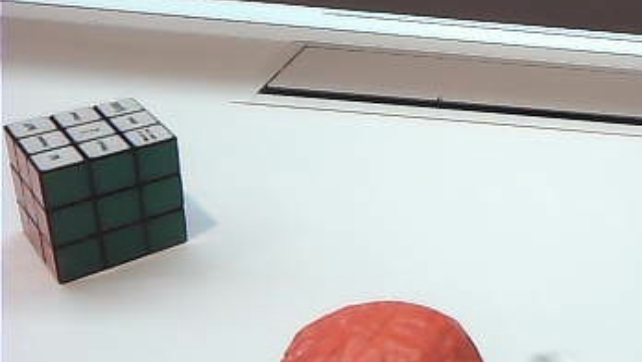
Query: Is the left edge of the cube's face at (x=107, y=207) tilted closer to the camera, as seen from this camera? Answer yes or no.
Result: yes
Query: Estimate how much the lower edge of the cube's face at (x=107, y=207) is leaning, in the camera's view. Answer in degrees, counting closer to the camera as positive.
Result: -26
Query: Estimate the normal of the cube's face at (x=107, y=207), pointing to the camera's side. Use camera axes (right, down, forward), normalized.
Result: [0.44, 0.40, -0.80]
